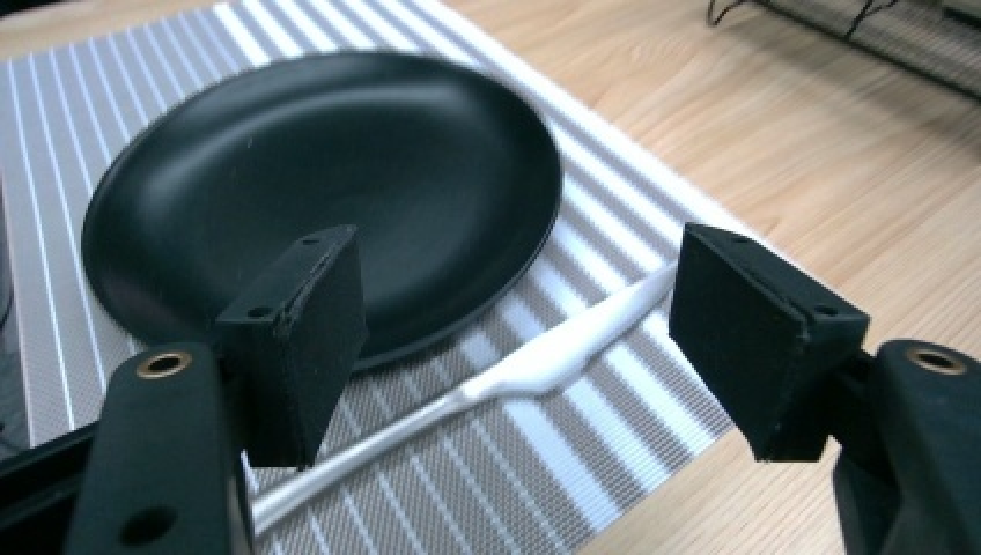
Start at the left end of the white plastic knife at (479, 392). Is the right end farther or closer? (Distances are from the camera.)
farther

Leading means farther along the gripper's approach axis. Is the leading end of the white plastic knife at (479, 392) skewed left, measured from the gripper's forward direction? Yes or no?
no

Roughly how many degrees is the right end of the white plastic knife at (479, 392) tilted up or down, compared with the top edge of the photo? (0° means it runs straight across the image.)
28° up

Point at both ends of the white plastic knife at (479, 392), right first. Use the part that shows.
(686, 281) and (247, 515)

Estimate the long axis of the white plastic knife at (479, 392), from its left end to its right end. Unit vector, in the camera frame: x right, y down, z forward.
x=0.87, y=-0.41, z=0.27

